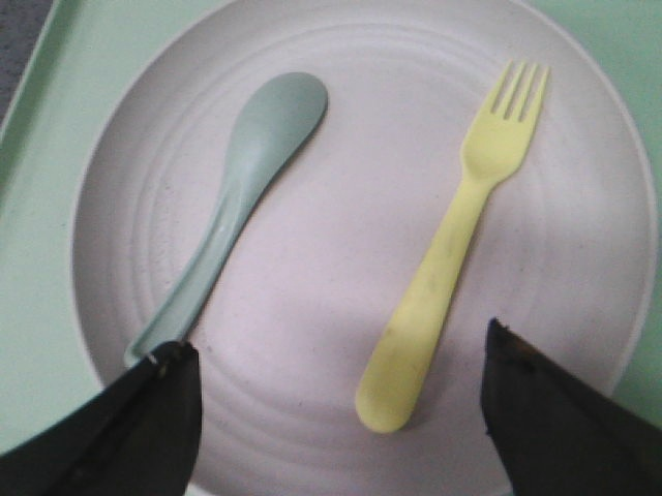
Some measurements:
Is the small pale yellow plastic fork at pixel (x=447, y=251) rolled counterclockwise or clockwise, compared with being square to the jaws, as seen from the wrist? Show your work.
Ends: upper (x=533, y=64); lower (x=368, y=428)
Axis, lower to upper (right, down, forward): x=0.44, y=-0.88, z=0.18
Fingers: x=0.00, y=-0.37, z=0.93
Result: clockwise
